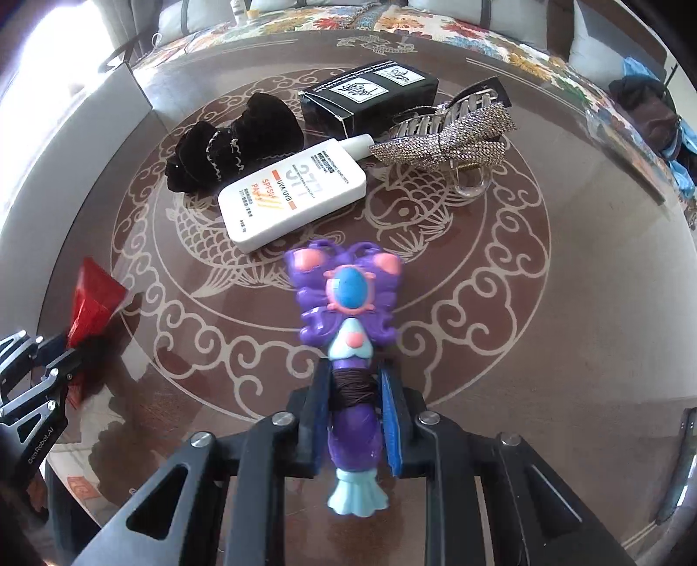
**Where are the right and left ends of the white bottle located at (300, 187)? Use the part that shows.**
(377, 149) and (227, 233)

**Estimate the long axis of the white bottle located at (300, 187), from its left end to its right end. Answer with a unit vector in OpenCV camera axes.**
[0.83, -0.54, 0.15]

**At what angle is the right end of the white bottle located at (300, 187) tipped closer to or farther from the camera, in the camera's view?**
12° farther from the camera

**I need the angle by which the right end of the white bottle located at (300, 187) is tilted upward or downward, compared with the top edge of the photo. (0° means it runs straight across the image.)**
29° upward

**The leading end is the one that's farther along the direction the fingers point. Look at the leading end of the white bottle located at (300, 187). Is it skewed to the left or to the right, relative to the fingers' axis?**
To the right

